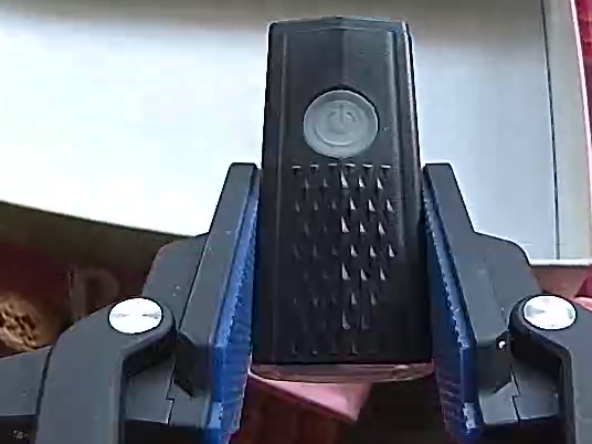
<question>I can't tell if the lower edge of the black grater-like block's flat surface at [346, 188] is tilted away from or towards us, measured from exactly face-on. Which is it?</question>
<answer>Towards us</answer>
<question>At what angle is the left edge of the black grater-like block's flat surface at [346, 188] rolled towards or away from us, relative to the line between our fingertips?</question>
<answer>Away from us by 2 deg</answer>
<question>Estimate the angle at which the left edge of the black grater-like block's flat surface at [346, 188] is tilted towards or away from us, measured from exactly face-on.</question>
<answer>0 deg</answer>
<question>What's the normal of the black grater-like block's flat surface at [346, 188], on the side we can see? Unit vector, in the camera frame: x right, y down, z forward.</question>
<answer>(-0.07, -0.28, -0.96)</answer>
